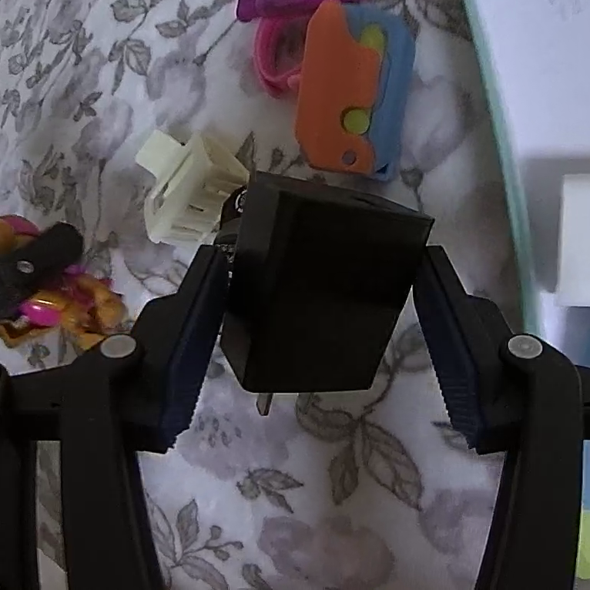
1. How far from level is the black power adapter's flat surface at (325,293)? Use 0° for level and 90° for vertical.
54 degrees
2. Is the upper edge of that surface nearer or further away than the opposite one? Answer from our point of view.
nearer
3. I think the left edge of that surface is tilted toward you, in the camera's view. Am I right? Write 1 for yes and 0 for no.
1
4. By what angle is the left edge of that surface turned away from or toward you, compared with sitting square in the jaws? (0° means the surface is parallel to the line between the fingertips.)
17 degrees toward me
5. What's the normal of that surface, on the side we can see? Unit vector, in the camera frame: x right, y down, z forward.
[0.26, 0.43, -0.87]
